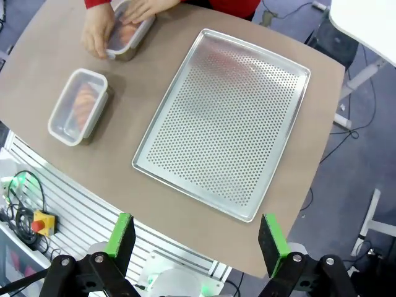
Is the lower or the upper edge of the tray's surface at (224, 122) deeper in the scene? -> upper
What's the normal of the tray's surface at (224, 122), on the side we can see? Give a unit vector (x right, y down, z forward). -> [-0.11, -0.14, -0.98]
